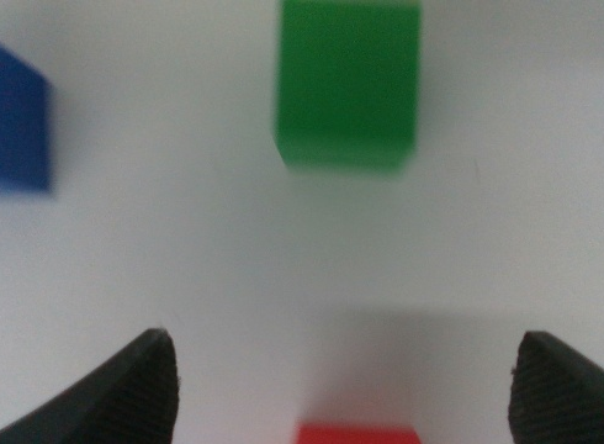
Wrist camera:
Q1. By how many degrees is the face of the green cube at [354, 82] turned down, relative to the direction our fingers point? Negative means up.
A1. -19

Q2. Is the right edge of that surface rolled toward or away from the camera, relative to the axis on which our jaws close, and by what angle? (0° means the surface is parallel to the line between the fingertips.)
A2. Toward the camera by 2 degrees.

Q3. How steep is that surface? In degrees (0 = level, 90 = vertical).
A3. 4 degrees.

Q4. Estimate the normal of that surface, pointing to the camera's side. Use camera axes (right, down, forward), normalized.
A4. x=-0.06, y=0.02, z=-1.00

